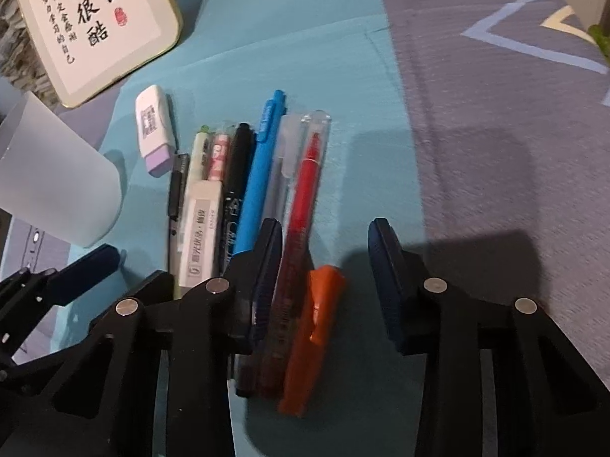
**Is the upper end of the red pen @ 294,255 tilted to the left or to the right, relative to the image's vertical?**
to the right

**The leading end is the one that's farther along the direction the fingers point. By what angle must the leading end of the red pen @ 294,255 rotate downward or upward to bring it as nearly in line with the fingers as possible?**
turn it 44 deg downward

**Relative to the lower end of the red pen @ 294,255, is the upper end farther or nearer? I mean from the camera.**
farther

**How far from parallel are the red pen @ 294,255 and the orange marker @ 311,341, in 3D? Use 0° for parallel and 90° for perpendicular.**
6 deg

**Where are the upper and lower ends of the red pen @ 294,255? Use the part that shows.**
321,111 and 269,397

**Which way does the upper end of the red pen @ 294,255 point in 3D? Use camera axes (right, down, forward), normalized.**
[0.17, -0.95, 0.26]

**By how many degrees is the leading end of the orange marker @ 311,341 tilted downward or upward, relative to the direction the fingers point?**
47 deg upward

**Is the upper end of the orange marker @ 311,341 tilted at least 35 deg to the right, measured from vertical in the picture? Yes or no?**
no

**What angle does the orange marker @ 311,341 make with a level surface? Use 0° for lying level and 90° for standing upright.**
1 deg

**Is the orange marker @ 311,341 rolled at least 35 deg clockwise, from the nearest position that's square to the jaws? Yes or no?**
no

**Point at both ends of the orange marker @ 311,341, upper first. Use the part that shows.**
330,265 and 291,415

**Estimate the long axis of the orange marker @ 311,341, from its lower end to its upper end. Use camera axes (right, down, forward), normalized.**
[0.25, -0.95, 0.20]

